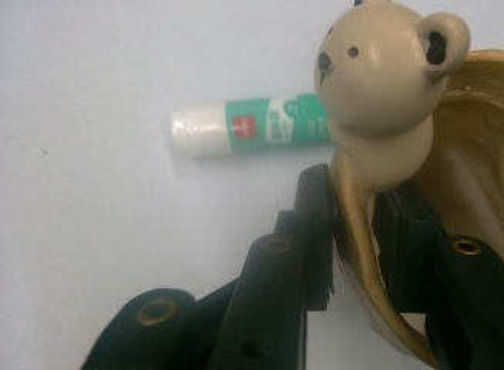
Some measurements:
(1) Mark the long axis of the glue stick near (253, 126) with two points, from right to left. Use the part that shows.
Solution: (327, 117) and (173, 137)
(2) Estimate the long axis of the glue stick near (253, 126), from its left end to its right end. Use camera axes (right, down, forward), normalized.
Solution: (0.98, -0.14, -0.14)
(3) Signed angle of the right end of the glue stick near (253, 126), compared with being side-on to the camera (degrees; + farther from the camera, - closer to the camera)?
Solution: -7
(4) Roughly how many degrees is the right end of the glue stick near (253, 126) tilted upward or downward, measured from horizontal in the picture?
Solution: Up by 8°.
